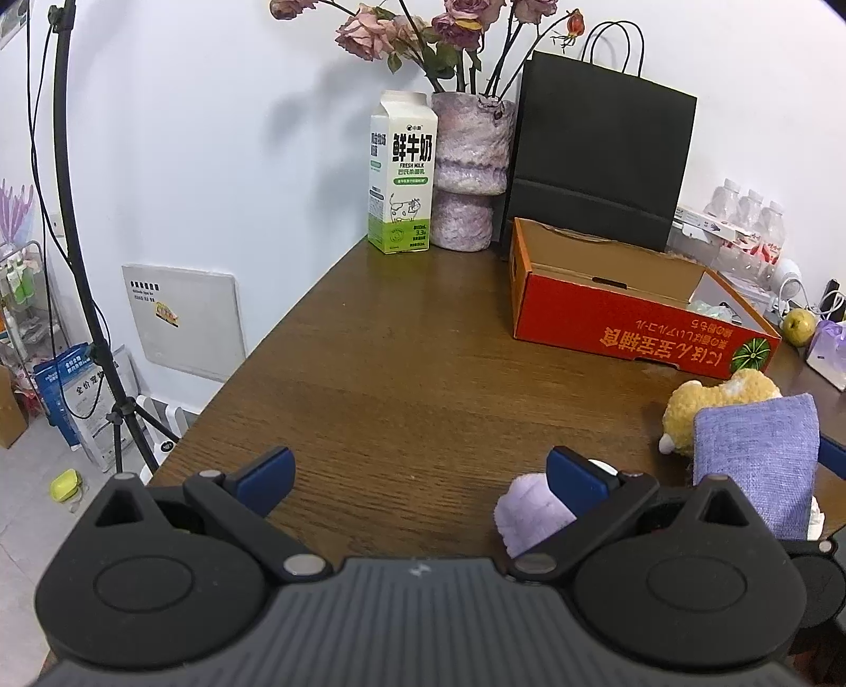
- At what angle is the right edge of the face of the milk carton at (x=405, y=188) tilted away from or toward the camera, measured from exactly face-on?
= Away by 24°.
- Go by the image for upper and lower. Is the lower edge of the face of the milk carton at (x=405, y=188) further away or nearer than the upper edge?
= Further away.
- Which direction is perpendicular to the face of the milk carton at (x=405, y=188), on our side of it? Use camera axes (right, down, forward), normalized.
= (0.44, 0.51, -0.74)
